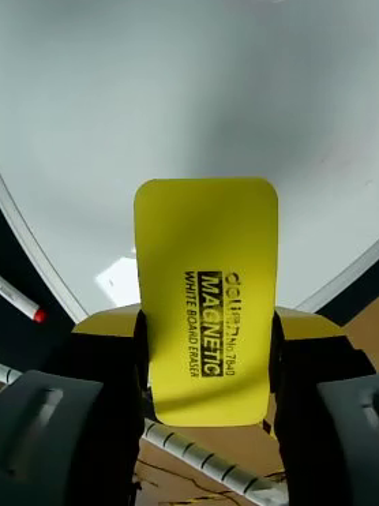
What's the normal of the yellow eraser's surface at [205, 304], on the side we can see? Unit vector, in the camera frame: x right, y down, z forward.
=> (-0.06, 0.19, -0.98)
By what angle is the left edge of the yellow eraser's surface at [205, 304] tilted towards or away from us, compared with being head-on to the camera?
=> 0°
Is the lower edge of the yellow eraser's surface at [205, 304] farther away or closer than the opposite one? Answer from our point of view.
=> Farther away
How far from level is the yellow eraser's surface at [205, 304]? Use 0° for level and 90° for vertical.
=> 5°
